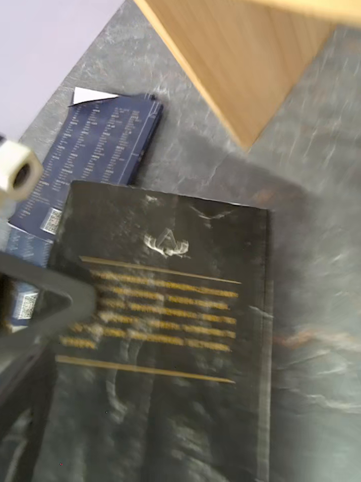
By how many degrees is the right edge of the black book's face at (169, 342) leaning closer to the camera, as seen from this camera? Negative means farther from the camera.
-2
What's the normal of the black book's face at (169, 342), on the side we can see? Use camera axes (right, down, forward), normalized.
[0.07, -0.25, -0.97]
